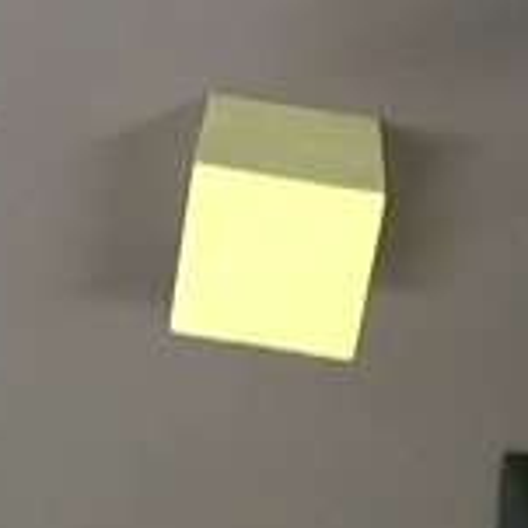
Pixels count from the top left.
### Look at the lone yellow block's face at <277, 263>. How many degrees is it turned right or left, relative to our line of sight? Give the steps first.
Normal (right, down, forward): (-0.02, 0.48, -0.88)
Result: left by 1°

